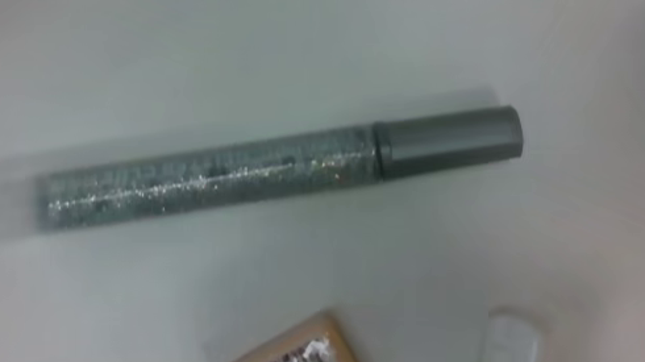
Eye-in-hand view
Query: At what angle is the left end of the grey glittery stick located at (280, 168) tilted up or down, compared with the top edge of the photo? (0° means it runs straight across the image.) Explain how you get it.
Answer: Ends: left (36, 208); right (521, 130)
Result: down by 9°
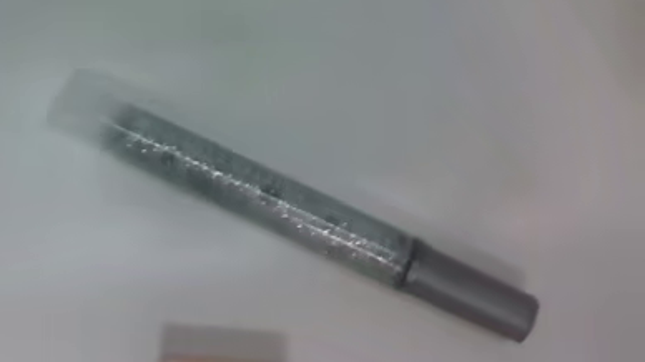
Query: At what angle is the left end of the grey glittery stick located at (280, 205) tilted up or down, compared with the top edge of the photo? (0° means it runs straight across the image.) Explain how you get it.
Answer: Ends: left (58, 101); right (533, 324)
Result: up by 25°
